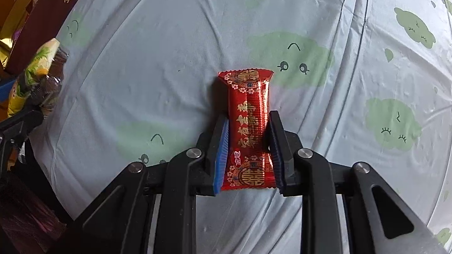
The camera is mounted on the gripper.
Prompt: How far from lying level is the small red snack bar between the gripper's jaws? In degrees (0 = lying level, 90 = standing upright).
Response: 4 deg

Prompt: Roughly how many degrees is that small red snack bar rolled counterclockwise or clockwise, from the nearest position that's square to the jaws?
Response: Counterclockwise by 1 deg

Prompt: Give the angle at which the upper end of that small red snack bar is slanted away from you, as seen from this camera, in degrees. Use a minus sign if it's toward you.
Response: -1

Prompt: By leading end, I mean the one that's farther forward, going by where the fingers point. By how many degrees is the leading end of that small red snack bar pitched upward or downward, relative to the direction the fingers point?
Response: Upward by 57 deg

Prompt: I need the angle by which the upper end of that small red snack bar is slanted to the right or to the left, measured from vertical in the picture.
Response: To the left by 1 deg

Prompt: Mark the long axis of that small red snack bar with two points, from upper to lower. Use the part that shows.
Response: (247, 69) and (249, 190)

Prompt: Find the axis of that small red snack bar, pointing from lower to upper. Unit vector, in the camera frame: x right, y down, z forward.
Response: [0.00, -1.00, 0.00]

